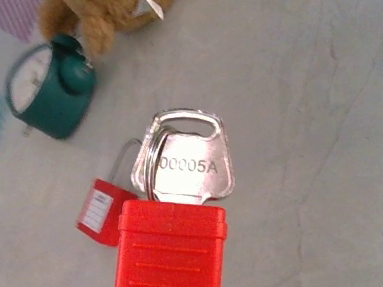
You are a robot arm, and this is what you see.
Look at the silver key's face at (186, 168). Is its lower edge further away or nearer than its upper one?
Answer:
nearer
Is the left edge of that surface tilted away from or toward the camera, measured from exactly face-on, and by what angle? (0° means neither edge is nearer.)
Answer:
11° toward
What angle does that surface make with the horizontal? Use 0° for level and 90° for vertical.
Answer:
50°
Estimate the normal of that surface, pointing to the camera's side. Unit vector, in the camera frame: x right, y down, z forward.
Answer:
[0.20, -0.33, -0.92]
